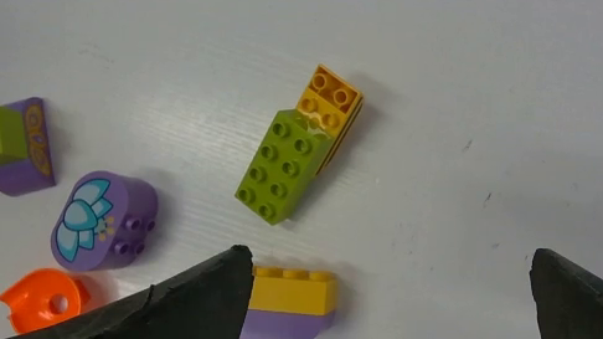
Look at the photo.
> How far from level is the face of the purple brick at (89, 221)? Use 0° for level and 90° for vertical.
2°
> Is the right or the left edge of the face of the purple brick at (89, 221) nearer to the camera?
The right edge
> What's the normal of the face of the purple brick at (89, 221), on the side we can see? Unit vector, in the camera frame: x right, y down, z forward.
[-0.25, -0.15, -0.96]
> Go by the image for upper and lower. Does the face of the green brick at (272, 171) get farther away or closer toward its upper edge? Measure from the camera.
Closer
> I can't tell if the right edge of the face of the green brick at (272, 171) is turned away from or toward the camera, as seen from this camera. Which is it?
Toward the camera
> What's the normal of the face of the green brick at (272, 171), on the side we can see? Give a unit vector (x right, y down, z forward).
[-0.44, 0.16, -0.88]
